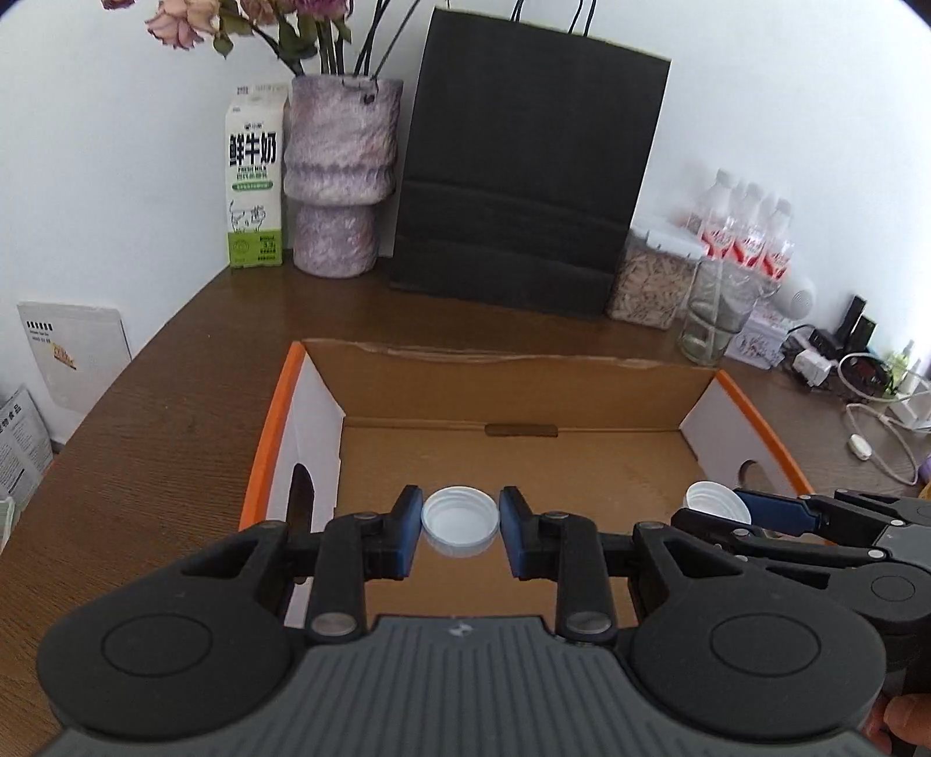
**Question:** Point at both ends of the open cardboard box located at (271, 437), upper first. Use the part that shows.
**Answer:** (298, 342) and (250, 532)

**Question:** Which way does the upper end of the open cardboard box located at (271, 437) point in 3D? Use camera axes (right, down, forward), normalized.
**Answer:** [-0.13, -0.61, 0.78]

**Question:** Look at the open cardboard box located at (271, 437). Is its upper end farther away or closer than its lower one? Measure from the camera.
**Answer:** farther away

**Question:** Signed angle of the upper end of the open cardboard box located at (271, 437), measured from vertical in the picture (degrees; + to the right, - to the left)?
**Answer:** 14

